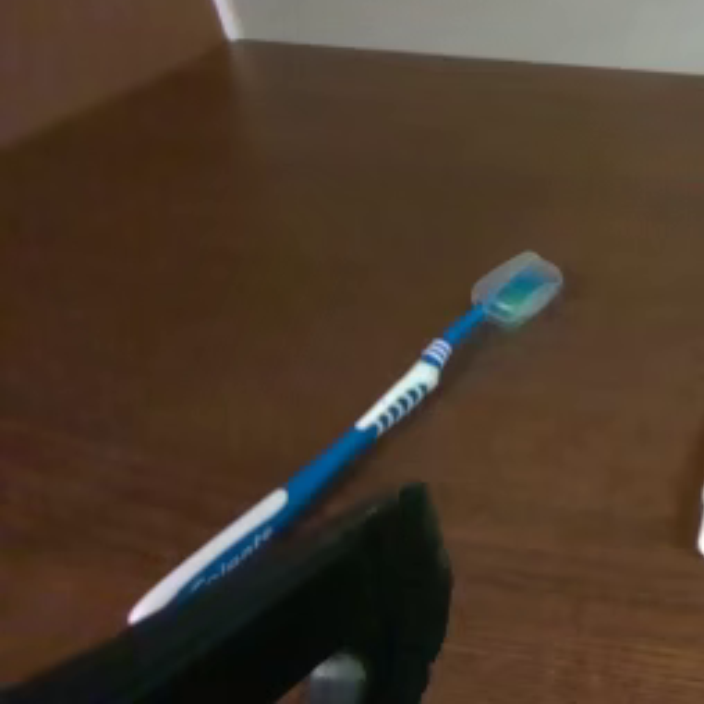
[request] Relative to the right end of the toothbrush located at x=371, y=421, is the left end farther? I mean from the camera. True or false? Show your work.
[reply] Ends: left x=144, y=634; right x=545, y=257
Axis, right to left (right, down, forward): x=-0.62, y=0.58, z=-0.52
Result: False
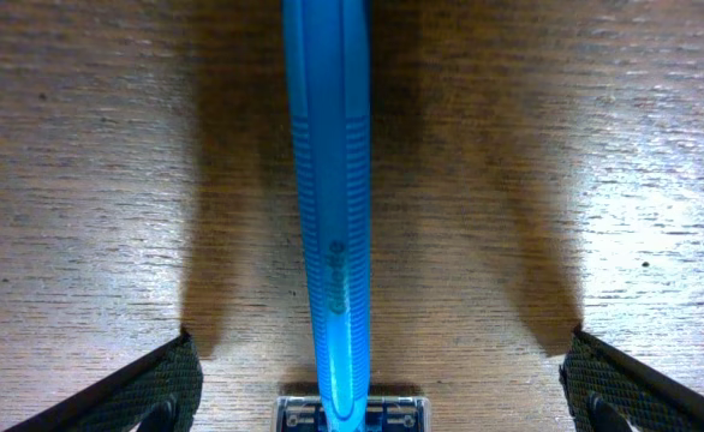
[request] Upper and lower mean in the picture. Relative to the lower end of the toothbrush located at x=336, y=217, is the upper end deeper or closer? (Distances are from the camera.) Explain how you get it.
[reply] Ends: upper x=321, y=0; lower x=351, y=431
Axis, lower to upper (right, down, forward): x=-0.04, y=-0.86, z=-0.50
Result: Closer
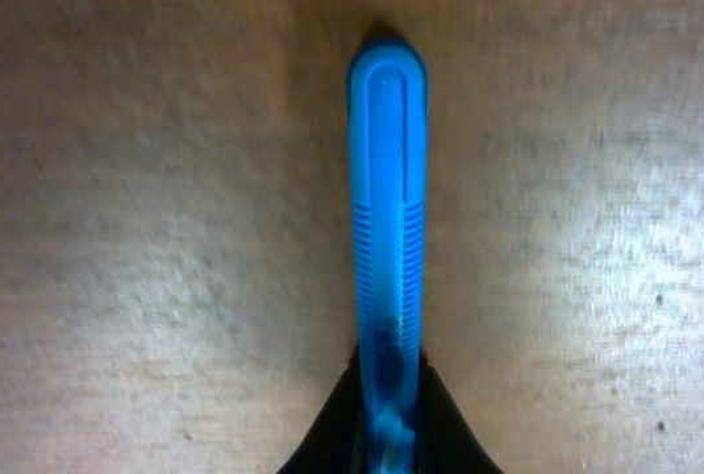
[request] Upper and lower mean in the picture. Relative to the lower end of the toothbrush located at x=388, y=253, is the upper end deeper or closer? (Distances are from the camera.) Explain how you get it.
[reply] Ends: upper x=386, y=41; lower x=390, y=473
Axis, lower to upper (right, down, forward): x=-0.04, y=-0.92, z=-0.40
Result: Closer
